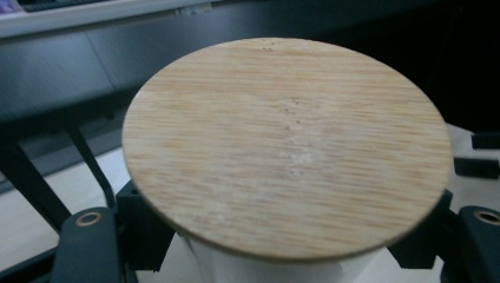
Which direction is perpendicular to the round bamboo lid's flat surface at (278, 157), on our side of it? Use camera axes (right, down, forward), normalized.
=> x=-0.01, y=-0.67, z=-0.75
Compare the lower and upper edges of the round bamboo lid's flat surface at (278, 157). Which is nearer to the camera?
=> Lower
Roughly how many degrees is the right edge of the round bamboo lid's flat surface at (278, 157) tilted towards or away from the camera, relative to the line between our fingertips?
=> 0°
